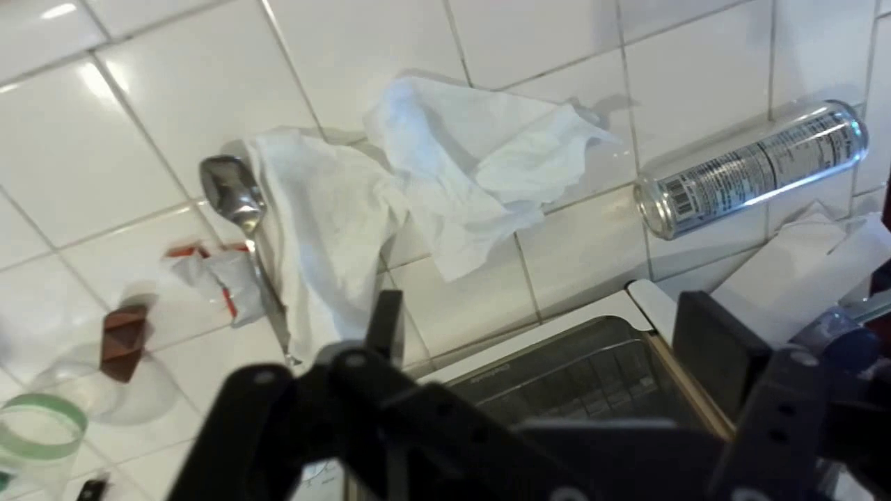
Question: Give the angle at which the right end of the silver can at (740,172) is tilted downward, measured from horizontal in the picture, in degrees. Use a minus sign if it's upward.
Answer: -22

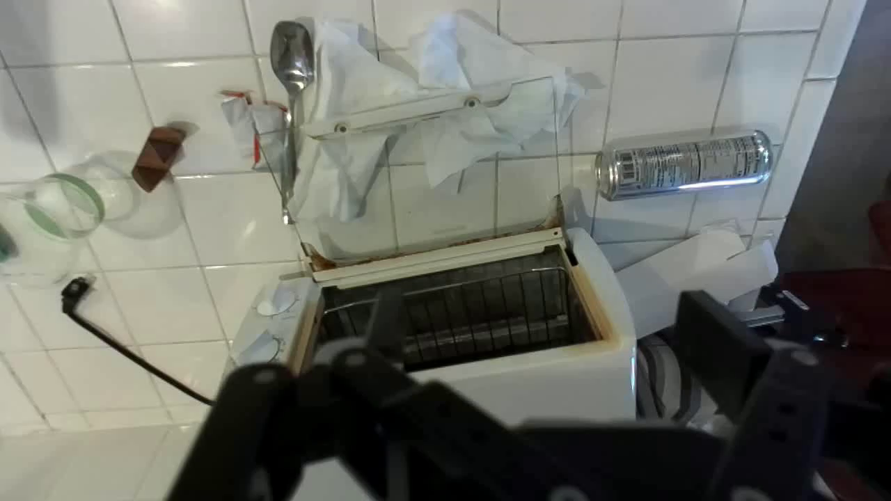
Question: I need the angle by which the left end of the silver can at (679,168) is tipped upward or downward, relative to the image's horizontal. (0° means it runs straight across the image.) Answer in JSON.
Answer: {"direction": "down", "degrees": 6}

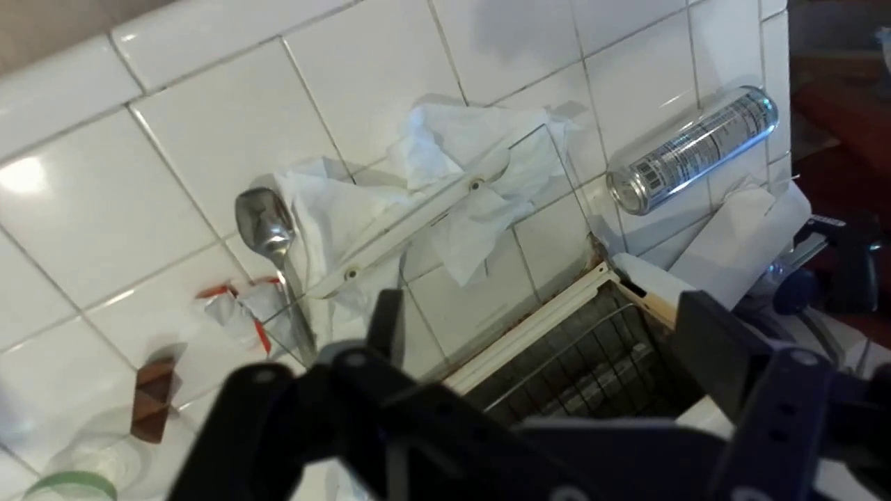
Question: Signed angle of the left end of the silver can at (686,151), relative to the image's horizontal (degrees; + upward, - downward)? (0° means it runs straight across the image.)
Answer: -31

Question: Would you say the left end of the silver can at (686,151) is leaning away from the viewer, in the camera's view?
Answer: No

